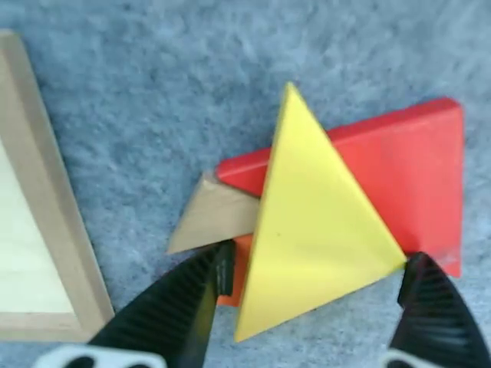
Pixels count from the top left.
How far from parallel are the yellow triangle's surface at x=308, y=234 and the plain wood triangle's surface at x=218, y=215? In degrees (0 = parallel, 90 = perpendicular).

3 degrees.

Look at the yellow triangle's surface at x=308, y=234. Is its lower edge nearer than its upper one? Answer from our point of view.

No.

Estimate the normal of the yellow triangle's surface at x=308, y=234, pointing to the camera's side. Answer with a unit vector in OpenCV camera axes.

[0.05, 0.54, -0.84]

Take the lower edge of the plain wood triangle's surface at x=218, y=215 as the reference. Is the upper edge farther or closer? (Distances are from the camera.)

Closer.

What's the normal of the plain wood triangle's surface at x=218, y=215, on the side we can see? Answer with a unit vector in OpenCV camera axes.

[-0.01, 0.56, -0.83]

